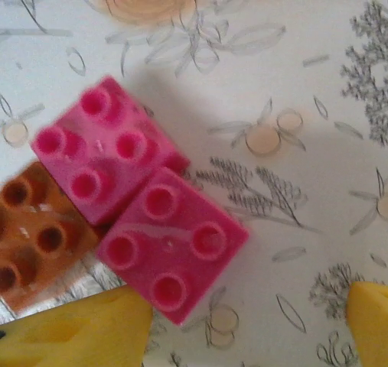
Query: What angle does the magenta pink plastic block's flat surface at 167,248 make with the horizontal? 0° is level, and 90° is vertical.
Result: 3°
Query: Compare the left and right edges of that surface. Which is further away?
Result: left
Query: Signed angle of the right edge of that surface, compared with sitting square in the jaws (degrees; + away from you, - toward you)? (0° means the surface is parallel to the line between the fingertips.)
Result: -1
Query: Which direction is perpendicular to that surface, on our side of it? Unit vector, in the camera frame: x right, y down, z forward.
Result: [-0.20, -0.12, -0.97]
